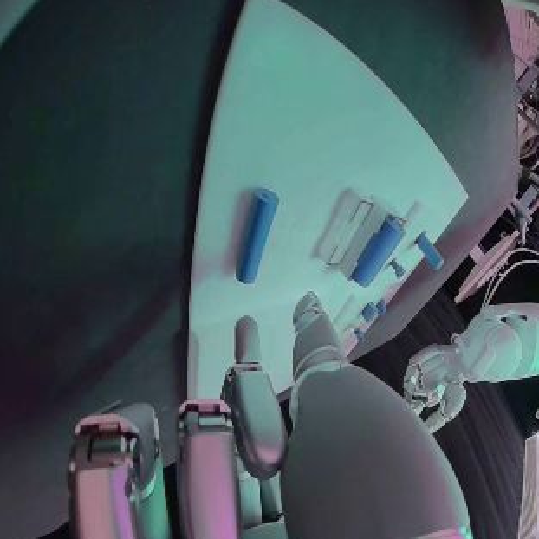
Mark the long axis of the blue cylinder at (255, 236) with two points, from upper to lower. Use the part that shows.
(267, 189) and (244, 283)
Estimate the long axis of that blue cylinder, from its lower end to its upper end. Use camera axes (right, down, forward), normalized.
[0.28, -0.78, -0.56]
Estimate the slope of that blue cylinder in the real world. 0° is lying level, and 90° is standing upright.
1 deg.
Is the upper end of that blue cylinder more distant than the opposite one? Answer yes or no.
No.
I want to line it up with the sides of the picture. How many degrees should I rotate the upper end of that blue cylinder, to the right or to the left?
Turn it 14 deg left.
